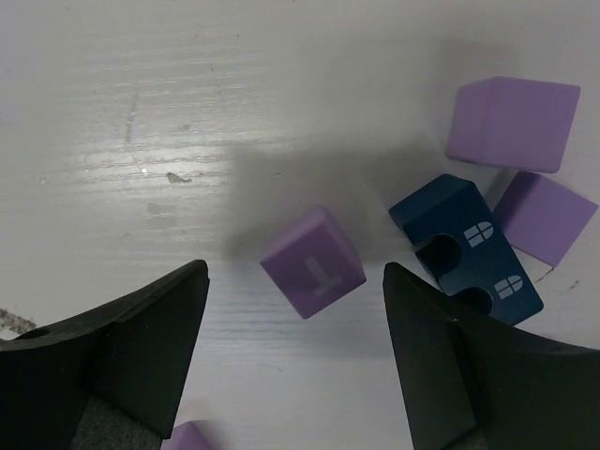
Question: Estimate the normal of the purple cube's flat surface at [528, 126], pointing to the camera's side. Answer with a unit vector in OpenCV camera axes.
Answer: [-0.03, 0.25, -0.97]

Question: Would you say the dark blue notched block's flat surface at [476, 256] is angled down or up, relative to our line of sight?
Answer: Down.

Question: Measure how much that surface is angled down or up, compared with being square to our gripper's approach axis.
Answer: Up by 36°.

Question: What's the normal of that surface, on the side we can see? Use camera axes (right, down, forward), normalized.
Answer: [-0.04, 0.25, -0.97]

